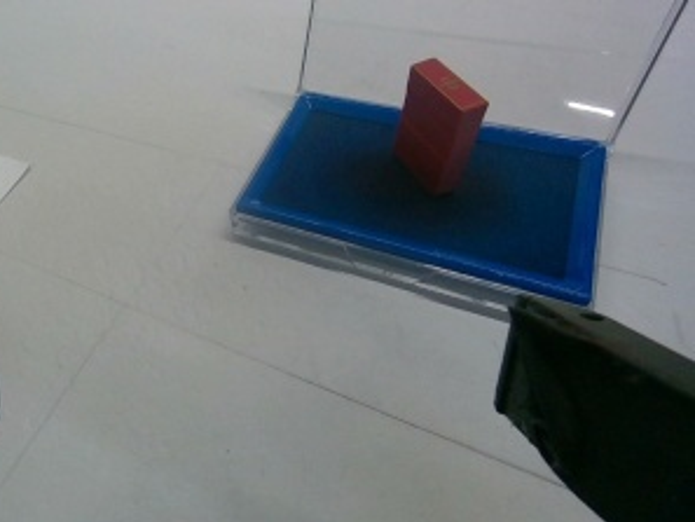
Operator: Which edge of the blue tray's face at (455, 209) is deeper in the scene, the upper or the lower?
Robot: Upper.
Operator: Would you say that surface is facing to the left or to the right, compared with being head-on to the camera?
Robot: Right.
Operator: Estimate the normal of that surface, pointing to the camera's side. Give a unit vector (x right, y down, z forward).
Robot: [0.10, -0.61, -0.79]
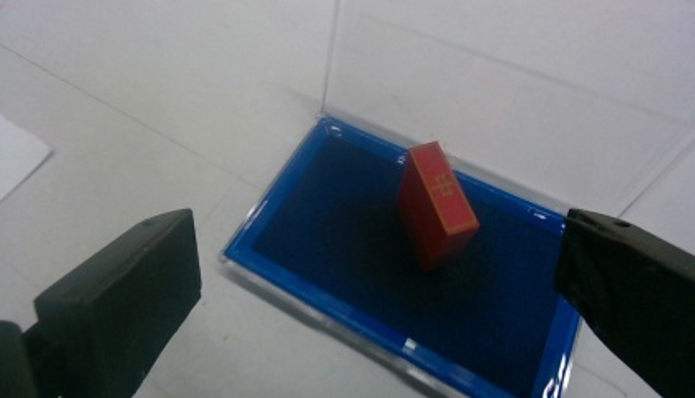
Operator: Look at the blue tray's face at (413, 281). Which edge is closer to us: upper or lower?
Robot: Lower.
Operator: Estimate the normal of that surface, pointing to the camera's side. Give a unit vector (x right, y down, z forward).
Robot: [-0.01, -0.46, -0.89]
